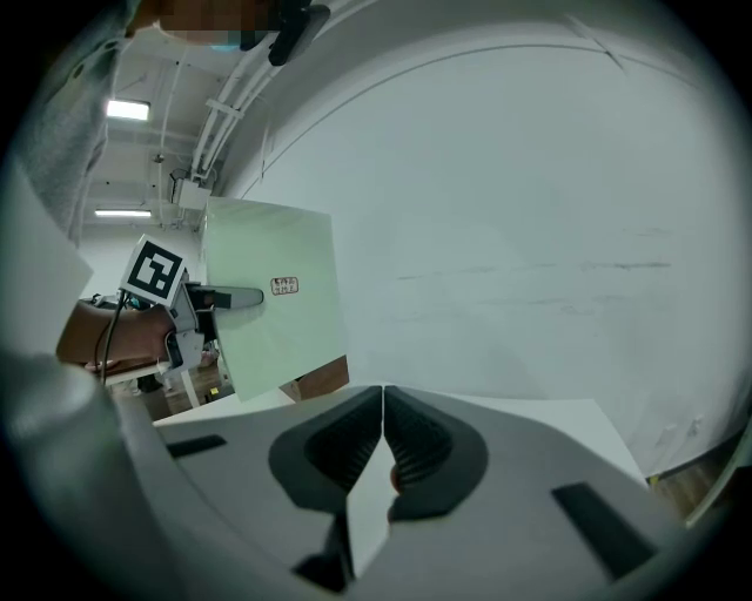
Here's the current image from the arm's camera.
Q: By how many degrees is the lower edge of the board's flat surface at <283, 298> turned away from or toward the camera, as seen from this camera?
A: Away by 1°
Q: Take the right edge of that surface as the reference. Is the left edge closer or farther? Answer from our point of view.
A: Closer
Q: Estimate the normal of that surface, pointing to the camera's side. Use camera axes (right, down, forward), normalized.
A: x=0.78, y=0.01, z=-0.62
